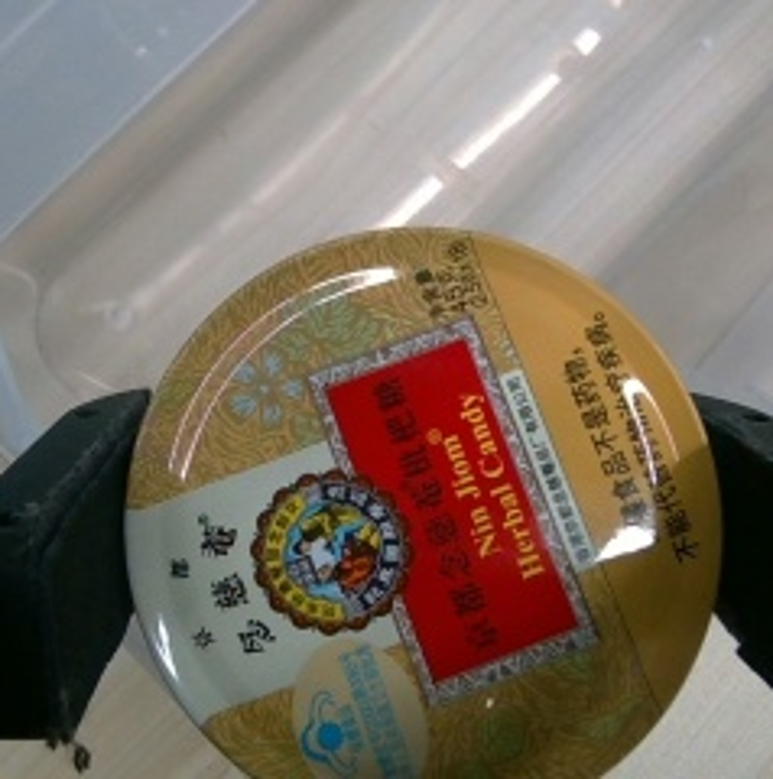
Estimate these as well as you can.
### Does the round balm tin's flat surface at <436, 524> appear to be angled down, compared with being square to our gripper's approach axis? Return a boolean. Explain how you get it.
Normal (right, down, forward): x=0.05, y=-0.09, z=-0.99
Fingers: x=-0.05, y=-0.30, z=0.95
Result: false

